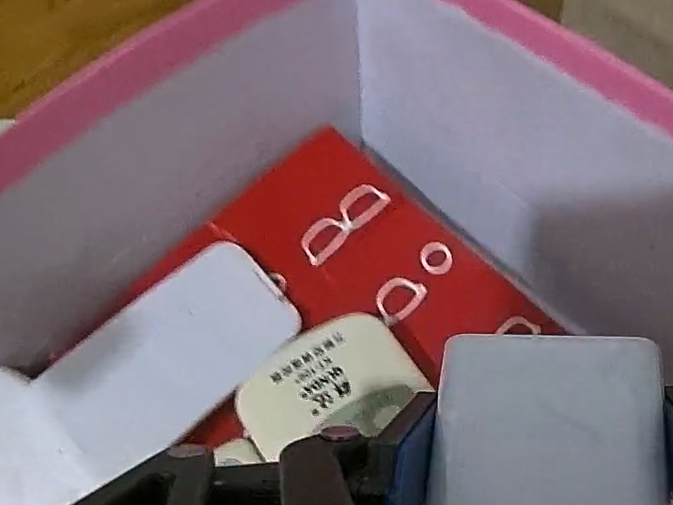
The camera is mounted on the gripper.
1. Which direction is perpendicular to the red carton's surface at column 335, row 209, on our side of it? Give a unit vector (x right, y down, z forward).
[0.00, -0.40, -0.92]
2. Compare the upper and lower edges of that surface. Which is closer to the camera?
The lower edge
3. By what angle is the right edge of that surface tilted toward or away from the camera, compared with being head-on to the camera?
0 degrees
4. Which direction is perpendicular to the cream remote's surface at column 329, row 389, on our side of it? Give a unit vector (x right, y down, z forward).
[-0.09, -0.50, -0.86]
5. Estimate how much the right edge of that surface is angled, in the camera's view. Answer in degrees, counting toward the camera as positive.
7
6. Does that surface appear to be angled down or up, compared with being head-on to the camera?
Up
